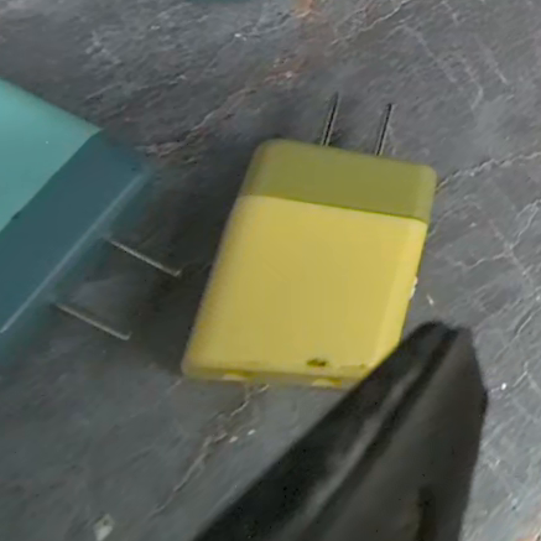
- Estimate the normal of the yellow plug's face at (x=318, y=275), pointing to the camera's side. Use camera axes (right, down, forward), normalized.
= (0.11, -0.13, -0.99)
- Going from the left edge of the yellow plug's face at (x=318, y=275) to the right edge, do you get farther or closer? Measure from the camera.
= Farther
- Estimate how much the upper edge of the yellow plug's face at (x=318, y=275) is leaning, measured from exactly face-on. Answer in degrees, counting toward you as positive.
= -7
